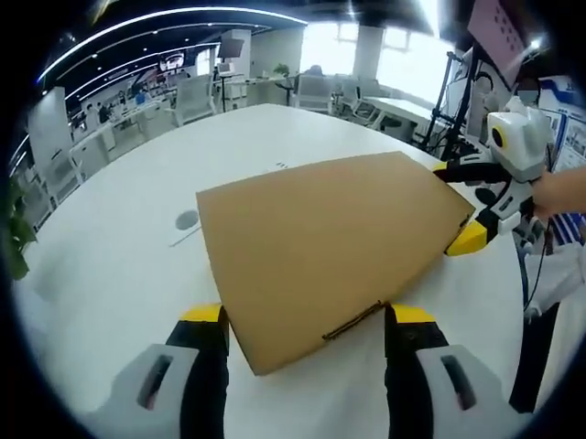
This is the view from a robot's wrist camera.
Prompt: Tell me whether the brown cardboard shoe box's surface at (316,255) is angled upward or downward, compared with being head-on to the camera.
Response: up

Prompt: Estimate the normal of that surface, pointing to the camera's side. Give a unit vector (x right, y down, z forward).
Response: [0.06, -0.68, -0.73]

